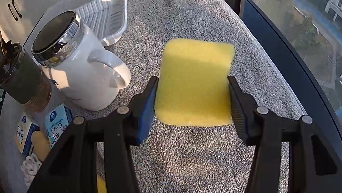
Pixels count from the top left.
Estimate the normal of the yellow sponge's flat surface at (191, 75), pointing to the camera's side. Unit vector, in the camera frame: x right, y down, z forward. x=-0.20, y=-0.20, z=-0.96
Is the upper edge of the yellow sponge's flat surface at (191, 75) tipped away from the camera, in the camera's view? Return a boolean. True
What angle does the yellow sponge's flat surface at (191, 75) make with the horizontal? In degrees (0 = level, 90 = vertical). 13°.
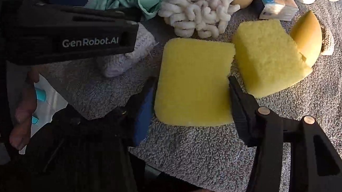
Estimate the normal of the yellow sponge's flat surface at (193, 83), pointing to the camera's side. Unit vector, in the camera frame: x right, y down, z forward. x=-0.09, y=-0.19, z=-0.98
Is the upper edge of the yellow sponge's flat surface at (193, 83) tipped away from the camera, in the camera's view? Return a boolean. True
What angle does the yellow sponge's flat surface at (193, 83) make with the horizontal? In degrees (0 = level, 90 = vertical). 4°.
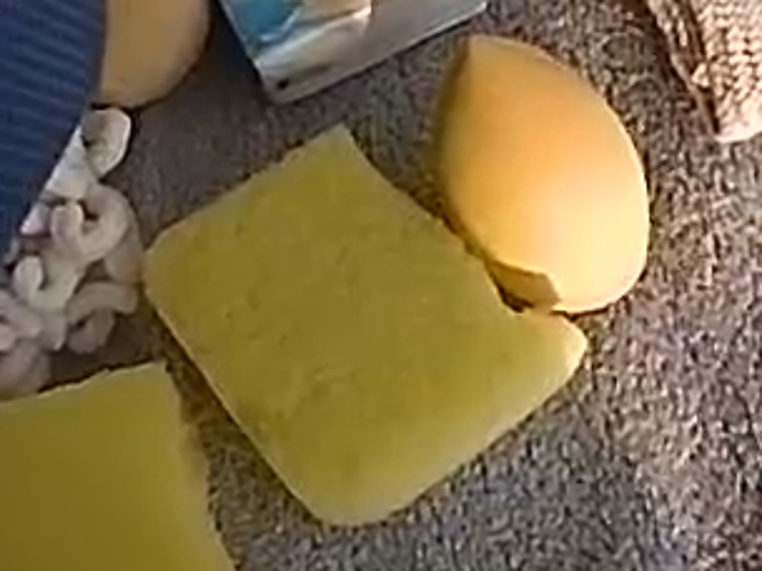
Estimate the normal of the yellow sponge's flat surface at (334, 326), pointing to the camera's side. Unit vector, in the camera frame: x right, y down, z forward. x=-0.13, y=-0.26, z=-0.96
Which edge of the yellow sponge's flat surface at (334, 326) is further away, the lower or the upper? Upper.
